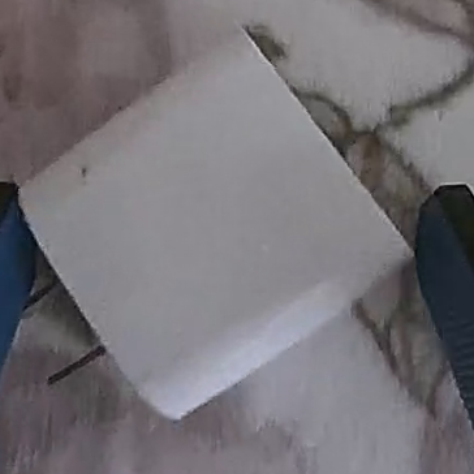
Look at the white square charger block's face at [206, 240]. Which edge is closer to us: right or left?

right

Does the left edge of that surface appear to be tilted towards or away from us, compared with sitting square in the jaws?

away

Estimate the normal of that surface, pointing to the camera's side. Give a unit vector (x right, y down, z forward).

(-0.14, 0.06, -0.99)

